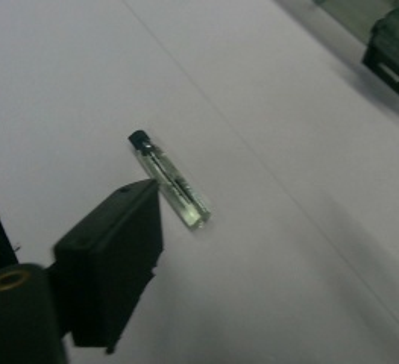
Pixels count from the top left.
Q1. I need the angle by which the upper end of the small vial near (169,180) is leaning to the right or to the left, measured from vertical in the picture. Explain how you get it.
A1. Ends: upper (133,132); lower (202,225)
Result: 37° to the left.

